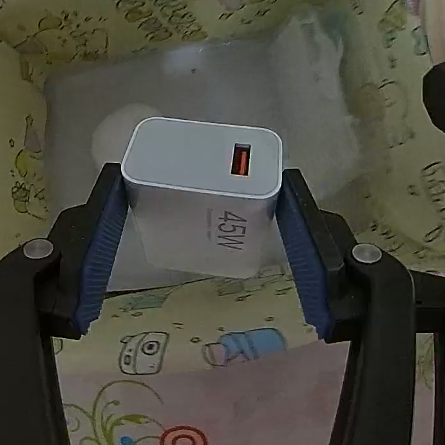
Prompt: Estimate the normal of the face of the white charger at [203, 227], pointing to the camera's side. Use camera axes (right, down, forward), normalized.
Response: [-0.09, 0.84, -0.54]

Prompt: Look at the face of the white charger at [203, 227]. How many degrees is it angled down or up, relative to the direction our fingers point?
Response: down by 21°

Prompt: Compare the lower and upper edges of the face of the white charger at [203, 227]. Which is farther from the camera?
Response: lower

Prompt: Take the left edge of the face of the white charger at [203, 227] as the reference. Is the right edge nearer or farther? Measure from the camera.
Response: nearer

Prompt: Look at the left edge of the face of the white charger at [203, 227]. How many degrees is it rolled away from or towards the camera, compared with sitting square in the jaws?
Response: away by 8°

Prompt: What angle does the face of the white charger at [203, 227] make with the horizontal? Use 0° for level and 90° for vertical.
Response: 54°

